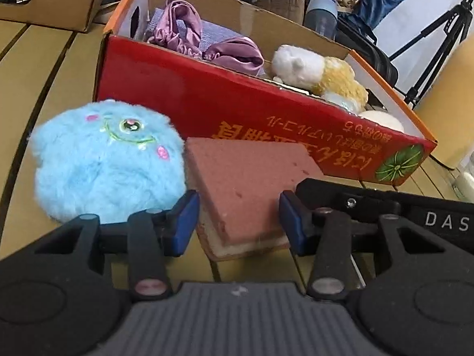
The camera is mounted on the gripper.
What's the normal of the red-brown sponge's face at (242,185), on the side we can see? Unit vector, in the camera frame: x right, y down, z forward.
x=0.34, y=-0.64, z=-0.69

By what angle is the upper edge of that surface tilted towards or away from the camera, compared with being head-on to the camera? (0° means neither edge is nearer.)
away by 42°

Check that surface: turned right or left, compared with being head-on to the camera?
right

